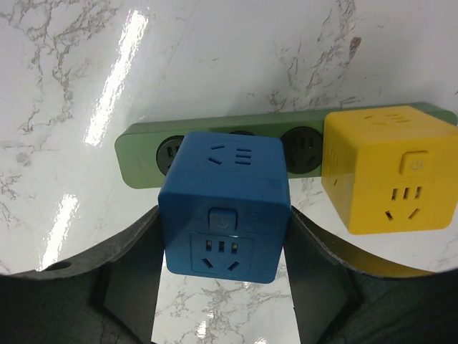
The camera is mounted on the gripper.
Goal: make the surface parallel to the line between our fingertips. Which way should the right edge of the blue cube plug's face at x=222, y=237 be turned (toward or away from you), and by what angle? turn it away from me by 6°
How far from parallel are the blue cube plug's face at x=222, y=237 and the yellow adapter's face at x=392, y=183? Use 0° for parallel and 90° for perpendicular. 6°
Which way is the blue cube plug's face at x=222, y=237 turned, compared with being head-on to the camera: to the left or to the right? to the left
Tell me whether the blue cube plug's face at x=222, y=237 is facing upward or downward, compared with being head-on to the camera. downward
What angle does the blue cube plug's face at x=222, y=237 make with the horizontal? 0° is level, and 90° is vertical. 7°
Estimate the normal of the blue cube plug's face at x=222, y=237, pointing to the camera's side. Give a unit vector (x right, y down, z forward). x=-0.10, y=0.49, z=-0.87
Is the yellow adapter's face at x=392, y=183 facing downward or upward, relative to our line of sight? downward
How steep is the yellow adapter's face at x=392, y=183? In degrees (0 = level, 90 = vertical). 2°
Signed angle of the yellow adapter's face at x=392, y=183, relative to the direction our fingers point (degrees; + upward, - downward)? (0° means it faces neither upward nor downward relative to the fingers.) 23
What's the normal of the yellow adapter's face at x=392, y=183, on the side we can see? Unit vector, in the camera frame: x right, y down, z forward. x=-0.02, y=0.45, z=-0.89
